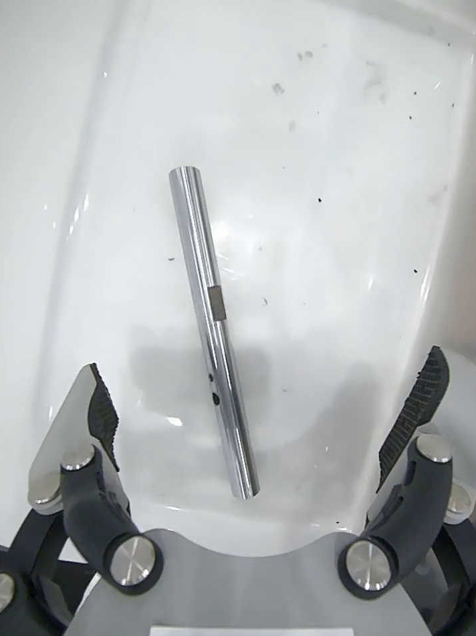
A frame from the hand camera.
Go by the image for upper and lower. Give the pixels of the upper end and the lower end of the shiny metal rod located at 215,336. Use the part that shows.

181,166 and 247,498

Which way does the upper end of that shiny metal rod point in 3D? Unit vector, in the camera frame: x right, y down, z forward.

x=-0.18, y=-0.98, z=-0.01

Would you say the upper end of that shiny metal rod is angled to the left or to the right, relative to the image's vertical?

Left

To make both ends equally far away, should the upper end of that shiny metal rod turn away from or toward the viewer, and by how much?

Turn it away from the viewer by 4°

